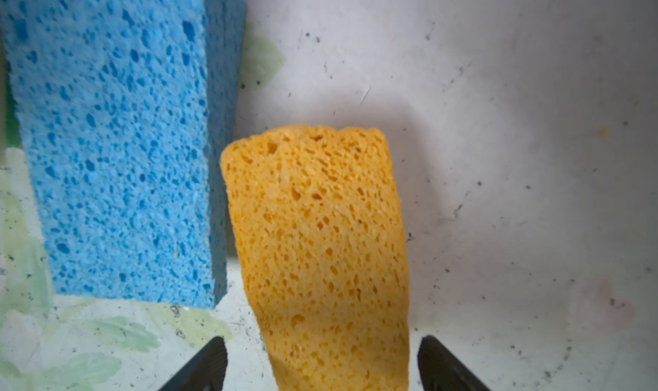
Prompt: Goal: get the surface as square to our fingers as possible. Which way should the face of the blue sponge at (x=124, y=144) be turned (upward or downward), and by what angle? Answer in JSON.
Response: {"turn": "down", "degrees": 13}

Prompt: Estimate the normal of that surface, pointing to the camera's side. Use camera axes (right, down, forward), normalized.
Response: (-0.04, 0.14, -0.99)

